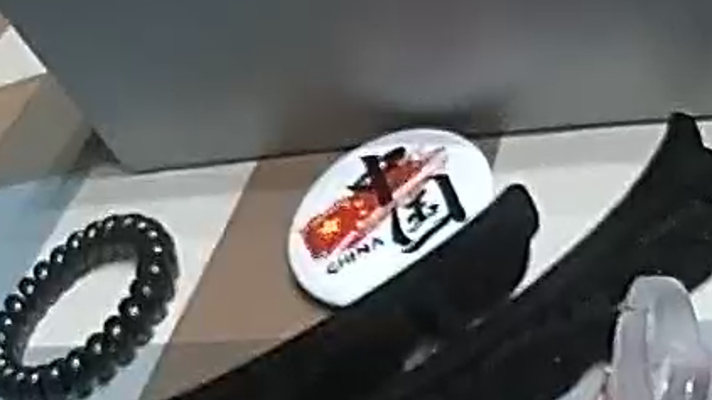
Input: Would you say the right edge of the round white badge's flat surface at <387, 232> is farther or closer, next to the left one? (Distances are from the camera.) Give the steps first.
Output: Normal (right, down, forward): (-0.44, -0.61, -0.66)
Result: Closer
